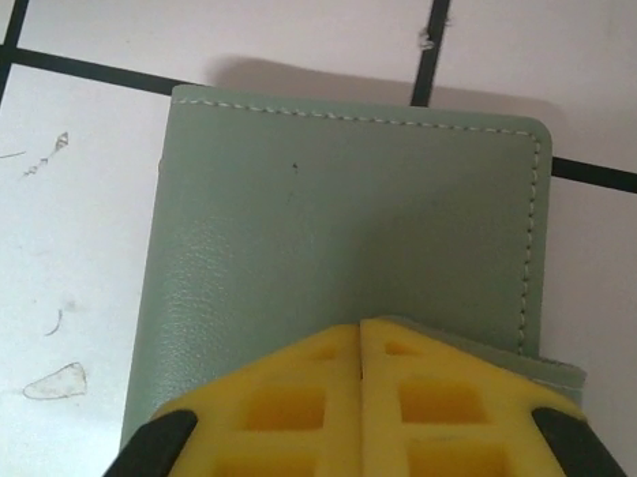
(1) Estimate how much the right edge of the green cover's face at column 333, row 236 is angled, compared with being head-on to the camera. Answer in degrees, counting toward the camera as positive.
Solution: 7
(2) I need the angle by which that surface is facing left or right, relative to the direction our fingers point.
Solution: left by 5 degrees
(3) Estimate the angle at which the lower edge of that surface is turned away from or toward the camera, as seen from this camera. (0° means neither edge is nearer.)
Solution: away from the camera by 2 degrees
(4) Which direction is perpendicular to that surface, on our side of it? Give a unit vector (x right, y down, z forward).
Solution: [-0.15, 0.03, -0.99]
